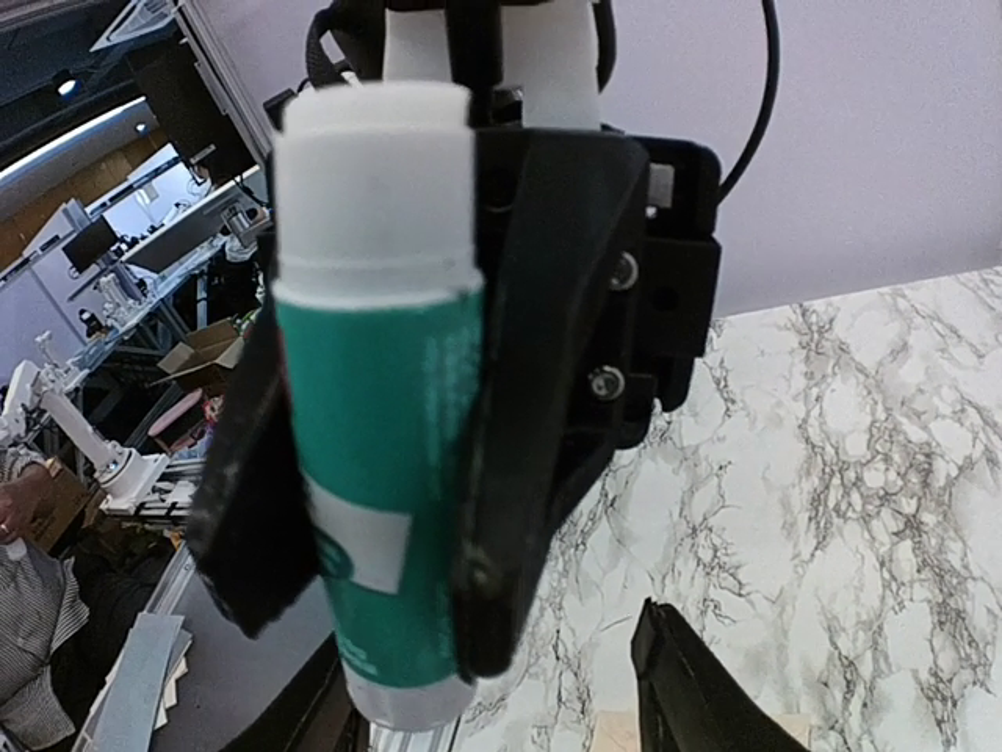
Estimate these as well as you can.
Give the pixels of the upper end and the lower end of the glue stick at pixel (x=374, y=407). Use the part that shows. (x=374, y=82) and (x=403, y=732)
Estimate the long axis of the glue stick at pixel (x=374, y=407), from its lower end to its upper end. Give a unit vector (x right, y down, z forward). x=0.04, y=-0.94, z=-0.33
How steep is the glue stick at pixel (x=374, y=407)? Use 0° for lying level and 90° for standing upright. 60°
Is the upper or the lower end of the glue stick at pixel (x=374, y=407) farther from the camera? the lower end
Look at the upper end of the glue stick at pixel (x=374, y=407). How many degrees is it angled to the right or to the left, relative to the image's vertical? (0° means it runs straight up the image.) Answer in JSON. {"direction": "left", "degrees": 3}
